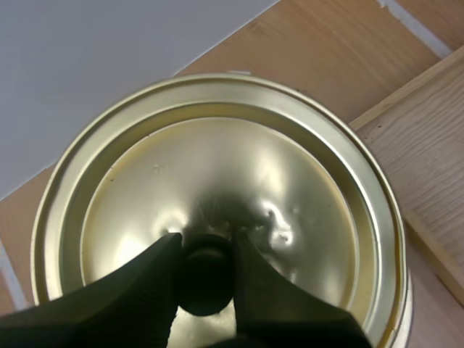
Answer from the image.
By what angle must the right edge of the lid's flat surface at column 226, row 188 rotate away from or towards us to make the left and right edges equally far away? Turn it away from us by 6 deg
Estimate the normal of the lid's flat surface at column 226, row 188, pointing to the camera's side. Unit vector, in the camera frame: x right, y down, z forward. x=-0.08, y=-0.02, z=-1.00
